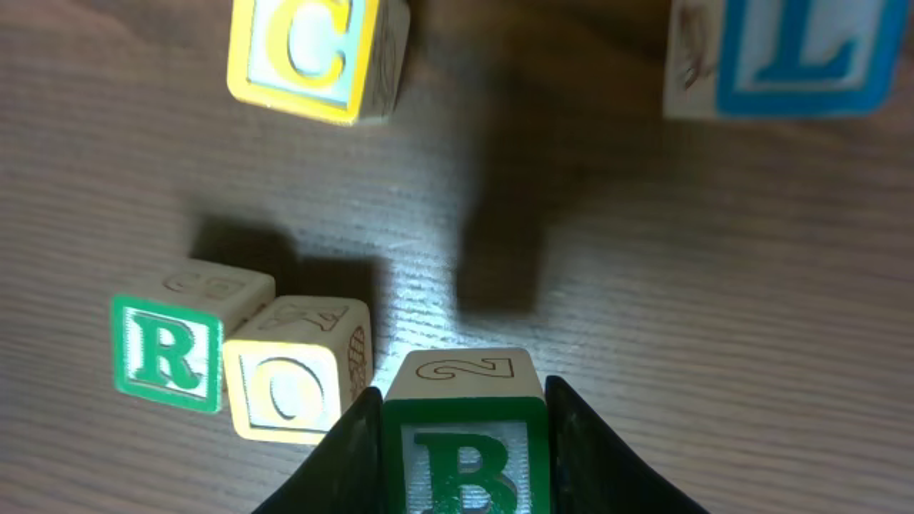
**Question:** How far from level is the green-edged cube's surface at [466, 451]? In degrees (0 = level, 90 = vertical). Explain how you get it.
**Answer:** Normal (right, down, forward): (0.00, 0.05, -1.00)
Up: (-0.11, 0.28, -0.95)
Result: 14 degrees

